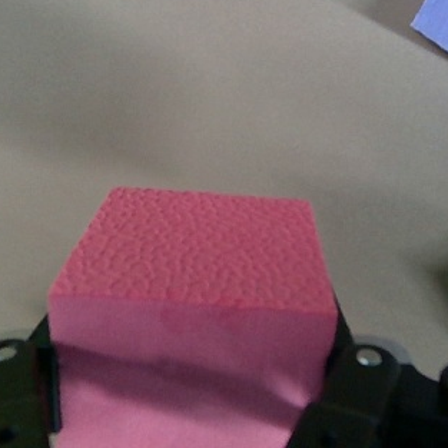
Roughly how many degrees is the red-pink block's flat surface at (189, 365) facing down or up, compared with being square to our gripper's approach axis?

Down by 8°

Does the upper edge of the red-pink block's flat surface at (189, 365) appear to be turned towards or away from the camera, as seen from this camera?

Towards the camera

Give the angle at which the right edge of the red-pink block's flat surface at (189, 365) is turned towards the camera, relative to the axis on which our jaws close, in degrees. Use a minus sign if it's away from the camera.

3

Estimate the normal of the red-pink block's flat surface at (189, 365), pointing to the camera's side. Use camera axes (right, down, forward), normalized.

x=-0.07, y=0.42, z=-0.91

